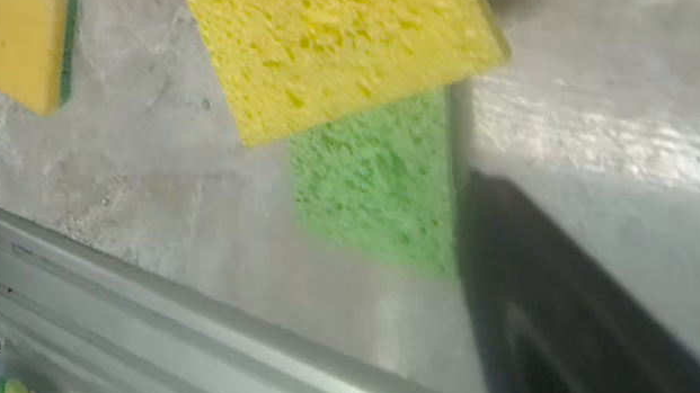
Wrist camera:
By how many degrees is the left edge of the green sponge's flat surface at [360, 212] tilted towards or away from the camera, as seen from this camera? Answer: 28 deg away
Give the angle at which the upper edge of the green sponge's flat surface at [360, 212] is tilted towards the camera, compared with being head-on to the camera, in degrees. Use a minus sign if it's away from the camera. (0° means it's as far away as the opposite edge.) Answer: 30
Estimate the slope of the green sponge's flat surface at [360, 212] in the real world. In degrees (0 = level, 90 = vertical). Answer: 2 deg
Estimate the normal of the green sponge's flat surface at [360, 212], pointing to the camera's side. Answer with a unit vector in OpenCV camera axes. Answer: (-0.43, 0.45, -0.79)
